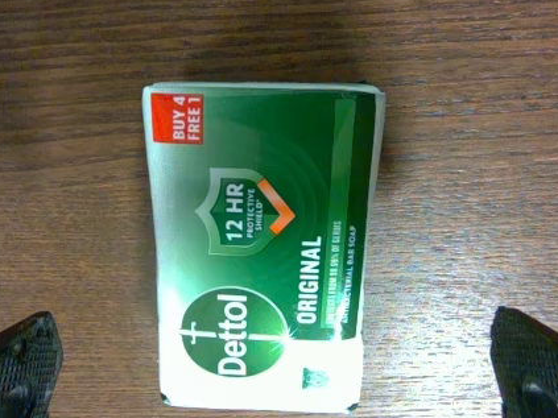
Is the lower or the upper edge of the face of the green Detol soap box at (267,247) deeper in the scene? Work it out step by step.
Normal (right, down, forward): [-0.02, 0.31, -0.95]
Result: lower
